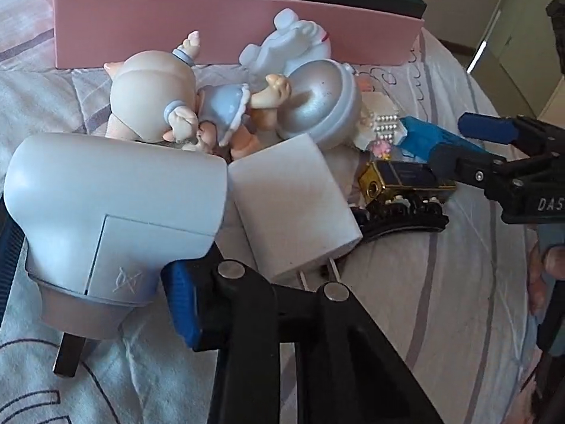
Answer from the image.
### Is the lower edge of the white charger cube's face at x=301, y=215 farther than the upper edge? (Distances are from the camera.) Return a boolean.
false

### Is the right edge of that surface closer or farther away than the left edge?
farther away

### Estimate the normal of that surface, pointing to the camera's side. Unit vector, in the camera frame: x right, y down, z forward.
x=0.16, y=-0.36, z=-0.92

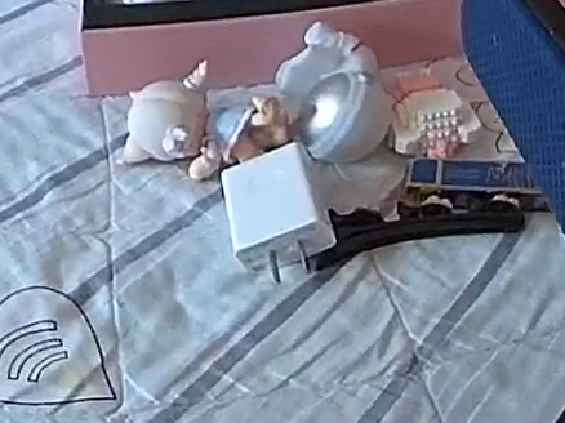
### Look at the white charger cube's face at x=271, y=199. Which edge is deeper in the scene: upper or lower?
upper

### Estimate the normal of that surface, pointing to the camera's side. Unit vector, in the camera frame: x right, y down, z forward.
x=-0.35, y=-0.54, z=-0.76

